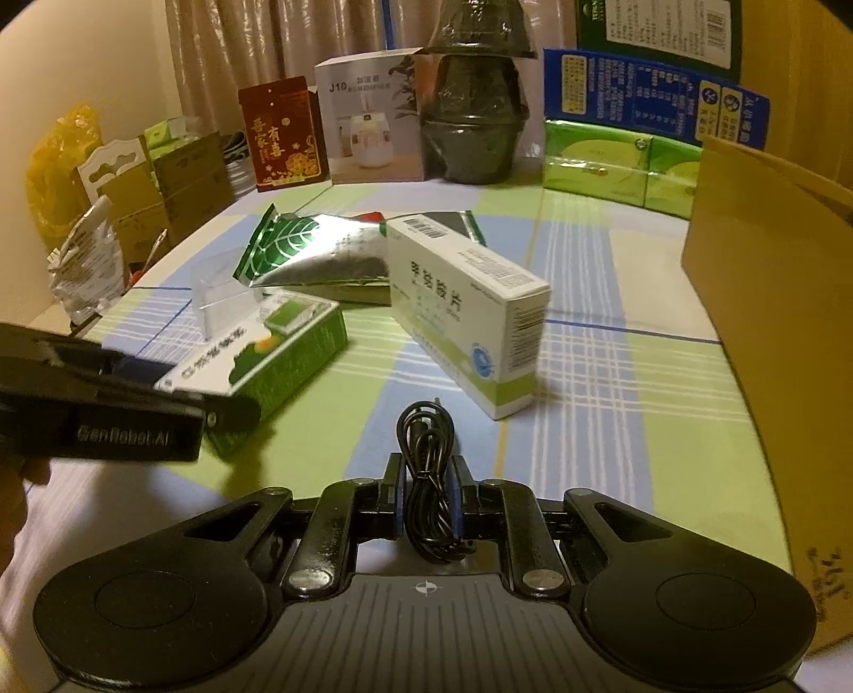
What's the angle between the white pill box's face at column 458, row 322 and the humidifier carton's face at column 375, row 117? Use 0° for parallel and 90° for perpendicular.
49°.
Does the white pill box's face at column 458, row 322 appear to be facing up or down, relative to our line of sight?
Down.
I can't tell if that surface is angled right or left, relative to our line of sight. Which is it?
Left.
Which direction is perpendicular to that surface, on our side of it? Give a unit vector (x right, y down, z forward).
x=-0.87, y=0.30, z=-0.40
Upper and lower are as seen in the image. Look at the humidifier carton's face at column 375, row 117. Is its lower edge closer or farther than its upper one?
Farther.
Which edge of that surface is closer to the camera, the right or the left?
The right edge.
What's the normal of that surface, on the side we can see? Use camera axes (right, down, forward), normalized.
x=-0.19, y=0.64, z=-0.74
